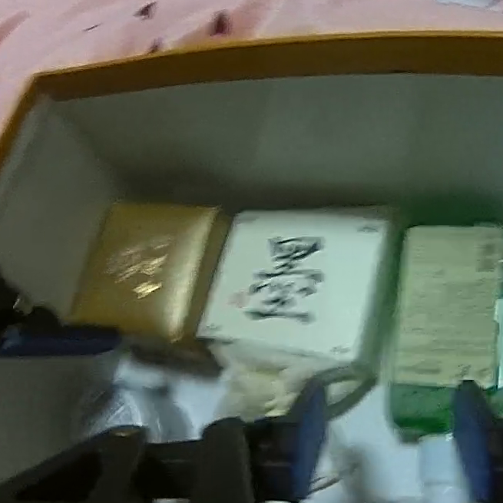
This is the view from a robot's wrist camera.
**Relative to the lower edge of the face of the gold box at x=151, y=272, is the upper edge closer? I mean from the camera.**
Nope.

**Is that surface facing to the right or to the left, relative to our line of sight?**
To the left.

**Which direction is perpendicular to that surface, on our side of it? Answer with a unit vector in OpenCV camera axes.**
[-0.36, -0.39, -0.85]

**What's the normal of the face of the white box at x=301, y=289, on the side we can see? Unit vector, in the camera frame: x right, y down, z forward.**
[-0.40, -0.42, -0.81]

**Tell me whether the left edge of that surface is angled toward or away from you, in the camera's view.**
Away from me.

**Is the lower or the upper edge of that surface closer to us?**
The lower edge.

